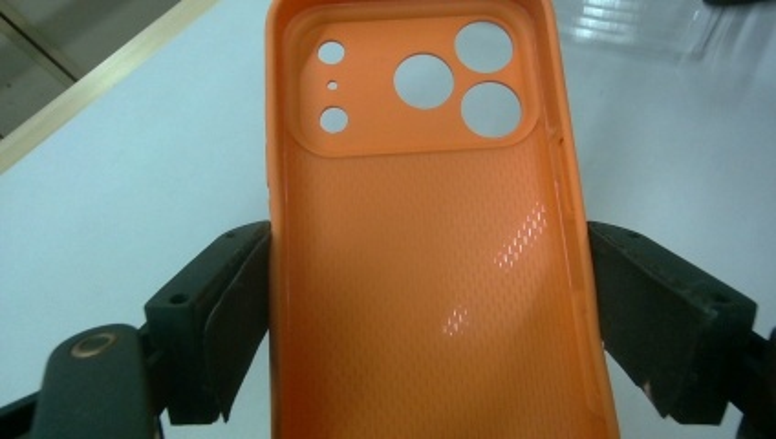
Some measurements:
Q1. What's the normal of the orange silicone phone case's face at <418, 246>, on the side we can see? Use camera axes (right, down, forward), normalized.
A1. [0.00, -0.19, -0.98]

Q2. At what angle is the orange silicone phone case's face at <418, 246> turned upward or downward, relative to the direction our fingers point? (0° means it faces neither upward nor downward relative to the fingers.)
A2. Up by 28°

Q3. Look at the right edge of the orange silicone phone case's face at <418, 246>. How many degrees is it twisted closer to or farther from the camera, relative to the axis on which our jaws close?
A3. 0°

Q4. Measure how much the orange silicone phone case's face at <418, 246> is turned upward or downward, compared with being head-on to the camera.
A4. Up by 7°

